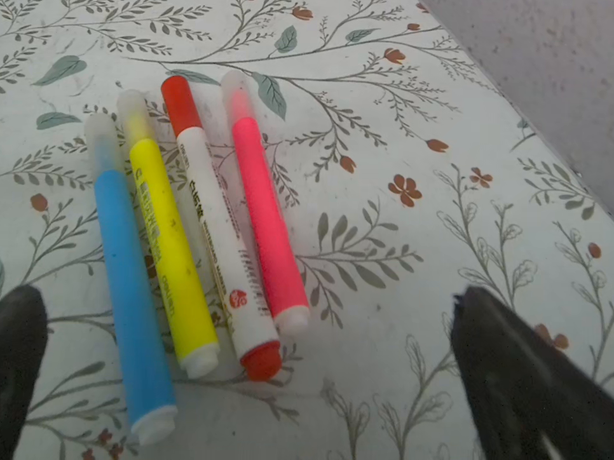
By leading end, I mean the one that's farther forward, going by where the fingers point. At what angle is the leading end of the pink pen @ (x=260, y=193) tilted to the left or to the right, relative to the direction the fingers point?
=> left by 12 deg
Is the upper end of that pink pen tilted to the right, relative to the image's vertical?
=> no
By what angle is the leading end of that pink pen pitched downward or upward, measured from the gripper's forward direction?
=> up by 15 deg
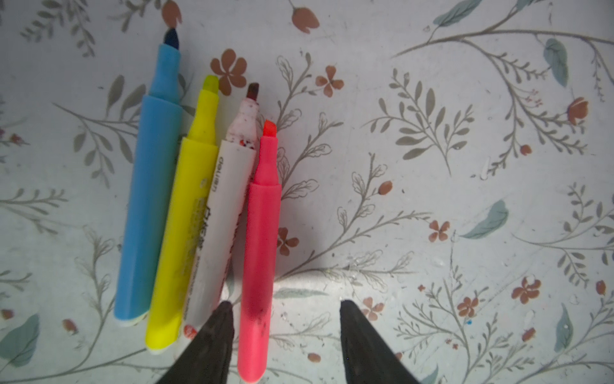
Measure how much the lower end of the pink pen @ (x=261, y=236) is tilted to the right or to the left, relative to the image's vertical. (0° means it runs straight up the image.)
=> left by 4 deg
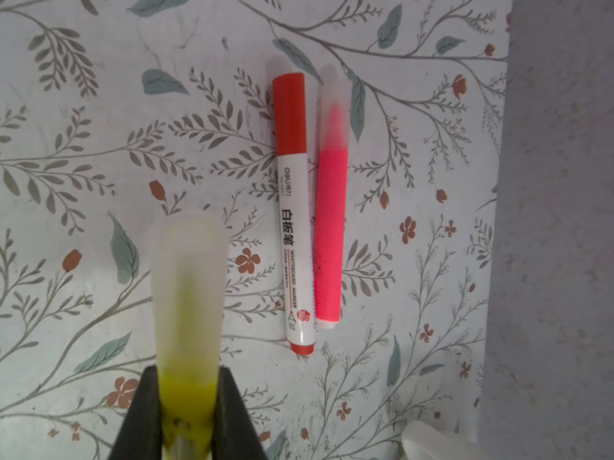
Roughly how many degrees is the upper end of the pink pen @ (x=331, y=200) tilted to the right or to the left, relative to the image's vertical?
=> right by 2 deg
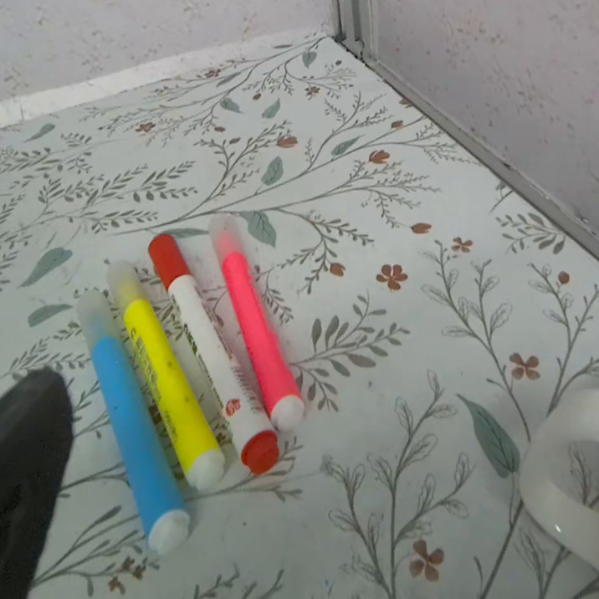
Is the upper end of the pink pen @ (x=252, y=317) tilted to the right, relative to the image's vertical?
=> no
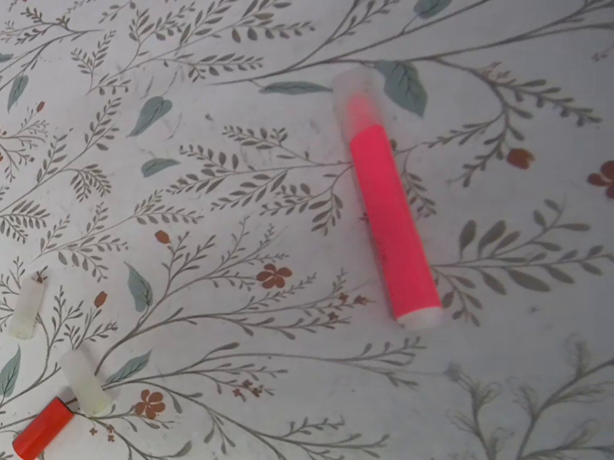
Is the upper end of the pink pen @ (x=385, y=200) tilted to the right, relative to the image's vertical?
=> no
